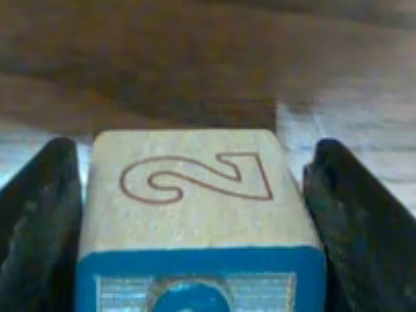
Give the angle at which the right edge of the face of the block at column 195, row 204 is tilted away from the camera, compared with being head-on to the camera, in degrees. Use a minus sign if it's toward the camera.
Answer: 2
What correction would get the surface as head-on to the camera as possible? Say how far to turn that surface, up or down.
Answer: Turn it 58 deg down.
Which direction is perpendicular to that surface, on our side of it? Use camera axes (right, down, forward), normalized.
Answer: x=0.02, y=-0.88, z=-0.47
